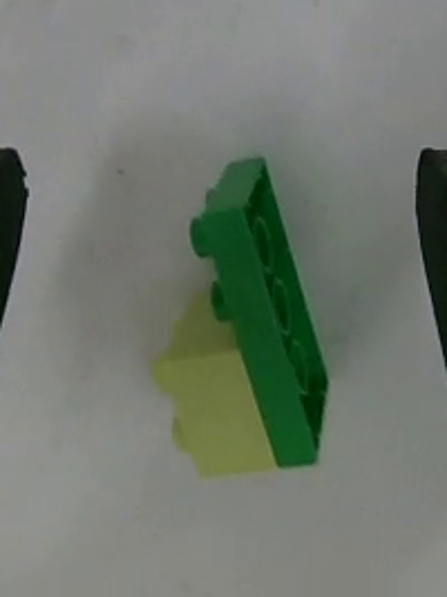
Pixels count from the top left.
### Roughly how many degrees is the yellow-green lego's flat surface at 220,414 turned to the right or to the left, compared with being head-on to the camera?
17° to the left

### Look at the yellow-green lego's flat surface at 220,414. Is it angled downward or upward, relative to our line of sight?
downward

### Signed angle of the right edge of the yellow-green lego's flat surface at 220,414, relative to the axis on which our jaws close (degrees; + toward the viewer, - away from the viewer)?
12

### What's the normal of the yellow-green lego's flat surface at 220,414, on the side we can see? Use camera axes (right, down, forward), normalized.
x=-0.24, y=0.48, z=-0.85

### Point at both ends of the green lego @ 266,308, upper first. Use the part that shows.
223,165 and 312,463

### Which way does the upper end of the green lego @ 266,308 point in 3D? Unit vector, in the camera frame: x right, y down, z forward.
x=-0.28, y=-0.90, z=-0.34

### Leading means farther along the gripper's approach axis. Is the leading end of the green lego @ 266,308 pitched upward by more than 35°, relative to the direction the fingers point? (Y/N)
Y

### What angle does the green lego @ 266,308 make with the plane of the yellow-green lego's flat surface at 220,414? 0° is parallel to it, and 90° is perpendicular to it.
4°

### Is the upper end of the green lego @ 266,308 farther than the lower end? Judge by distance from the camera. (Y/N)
N

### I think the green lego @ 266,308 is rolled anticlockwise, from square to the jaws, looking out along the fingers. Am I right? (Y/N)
Y

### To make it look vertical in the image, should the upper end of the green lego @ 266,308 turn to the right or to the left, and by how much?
turn it 17° to the right

